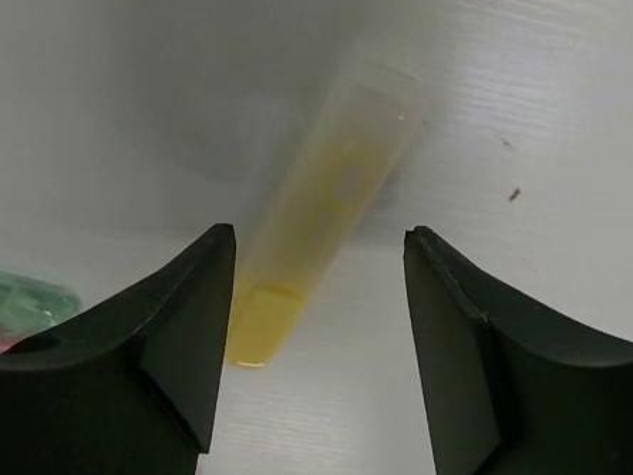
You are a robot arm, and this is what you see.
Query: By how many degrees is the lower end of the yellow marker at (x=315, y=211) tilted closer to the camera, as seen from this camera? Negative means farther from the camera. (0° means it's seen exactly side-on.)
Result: -34
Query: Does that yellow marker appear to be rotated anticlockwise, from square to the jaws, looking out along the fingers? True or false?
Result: False.
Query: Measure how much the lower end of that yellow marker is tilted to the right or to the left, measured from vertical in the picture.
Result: 29° to the left.
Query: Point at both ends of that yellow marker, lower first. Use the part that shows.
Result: (x=233, y=362) and (x=394, y=68)
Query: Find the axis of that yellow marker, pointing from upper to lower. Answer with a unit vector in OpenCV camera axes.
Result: x=-0.41, y=0.73, z=0.55
